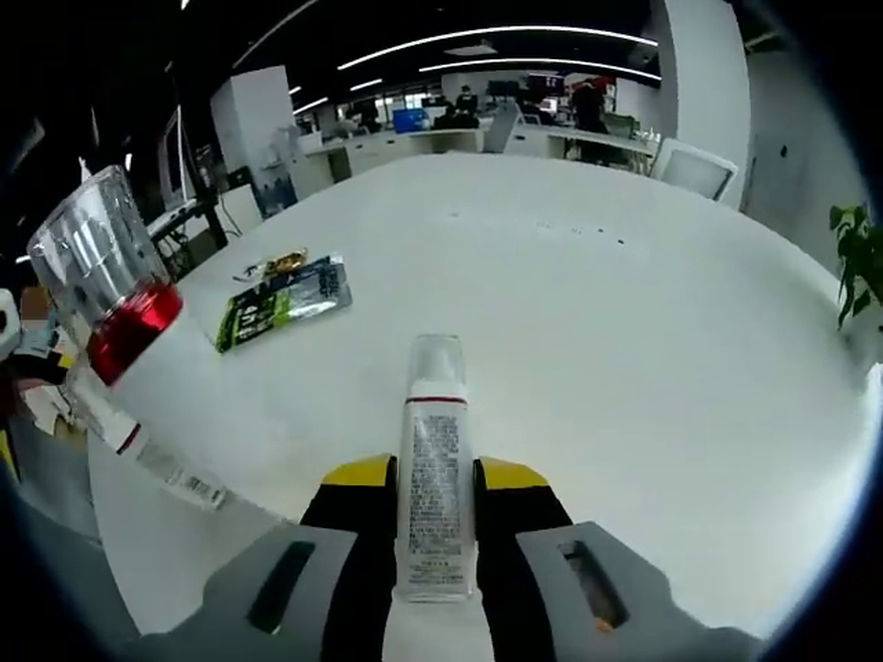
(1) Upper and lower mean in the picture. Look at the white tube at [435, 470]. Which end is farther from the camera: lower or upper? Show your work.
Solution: Ends: lower [435, 601]; upper [435, 335]
Axis, upper to lower (right, down, forward): (0.01, 0.65, -0.76)
Result: the upper end
